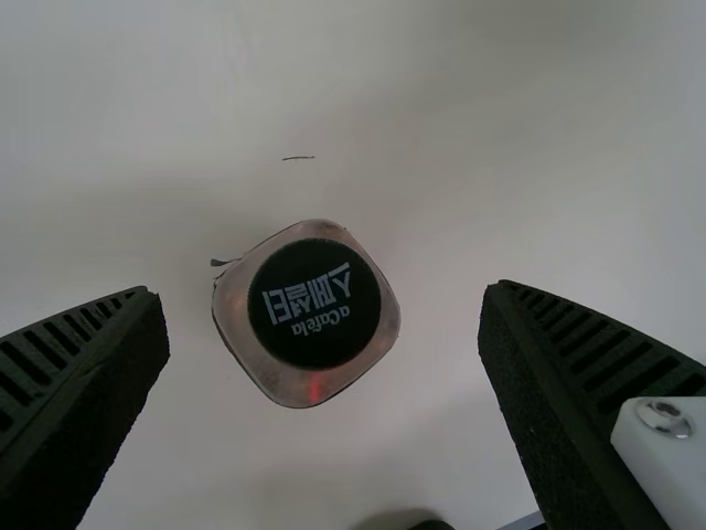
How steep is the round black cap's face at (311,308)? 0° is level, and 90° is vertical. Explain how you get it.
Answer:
Normal (right, down, forward): [0.12, -0.12, -0.99]
Up: [0.14, -0.13, -0.98]
Result: 1°.
